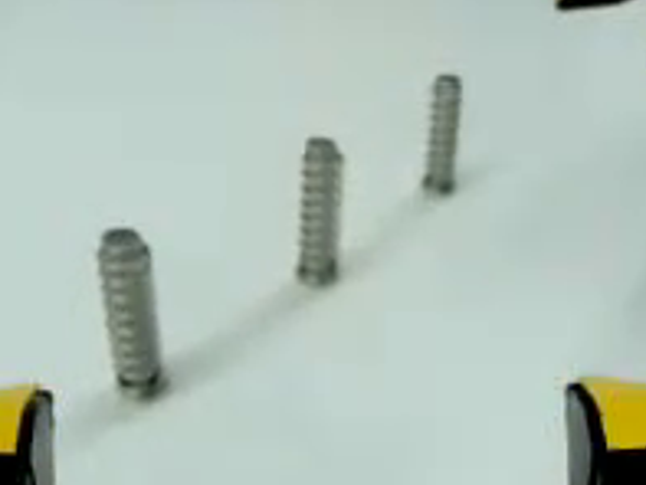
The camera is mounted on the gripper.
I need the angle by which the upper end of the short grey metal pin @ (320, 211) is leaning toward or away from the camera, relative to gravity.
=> 1 deg toward
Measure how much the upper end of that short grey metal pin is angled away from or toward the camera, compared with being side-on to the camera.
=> 32 deg toward
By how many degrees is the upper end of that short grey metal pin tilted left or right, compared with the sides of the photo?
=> 3 deg right
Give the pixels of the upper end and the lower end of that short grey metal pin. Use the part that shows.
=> (324, 139) and (316, 283)
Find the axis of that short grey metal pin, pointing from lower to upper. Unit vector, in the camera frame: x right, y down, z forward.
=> (0.05, -0.83, -0.56)
